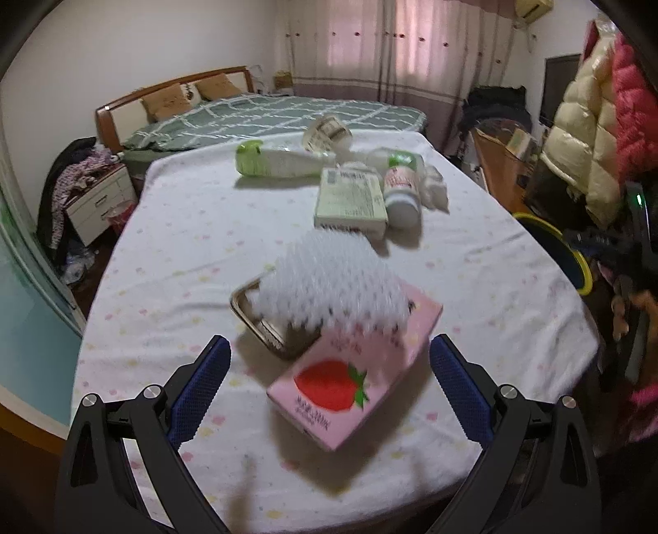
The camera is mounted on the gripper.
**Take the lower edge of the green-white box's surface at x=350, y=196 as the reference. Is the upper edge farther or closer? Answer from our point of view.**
farther

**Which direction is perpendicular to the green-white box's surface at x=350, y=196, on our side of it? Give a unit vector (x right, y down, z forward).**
(0.03, -0.69, -0.72)

